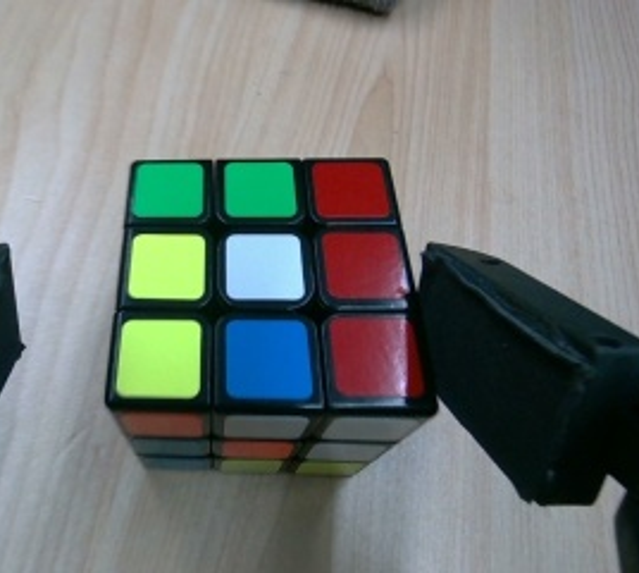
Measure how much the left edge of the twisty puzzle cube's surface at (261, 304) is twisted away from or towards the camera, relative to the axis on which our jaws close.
Away by 2°
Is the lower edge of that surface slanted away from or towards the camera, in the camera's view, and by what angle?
Towards by 27°
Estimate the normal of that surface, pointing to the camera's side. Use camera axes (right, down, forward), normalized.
x=0.20, y=-0.48, z=-0.85
